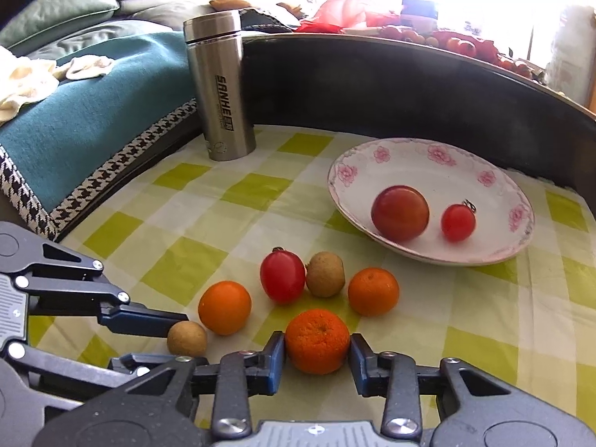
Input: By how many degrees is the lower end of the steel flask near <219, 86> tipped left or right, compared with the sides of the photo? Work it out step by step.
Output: Ends: lower <231, 160>; upper <211, 13>
Result: 8° right
